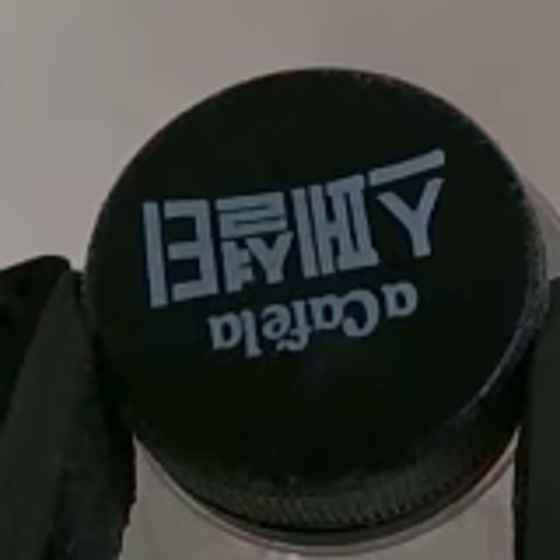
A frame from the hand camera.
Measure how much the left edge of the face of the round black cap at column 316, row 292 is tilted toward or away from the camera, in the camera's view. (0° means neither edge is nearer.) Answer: away from the camera by 7°
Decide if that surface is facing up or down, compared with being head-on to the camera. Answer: up
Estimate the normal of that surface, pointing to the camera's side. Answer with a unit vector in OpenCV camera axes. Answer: x=-0.13, y=-0.43, z=-0.89
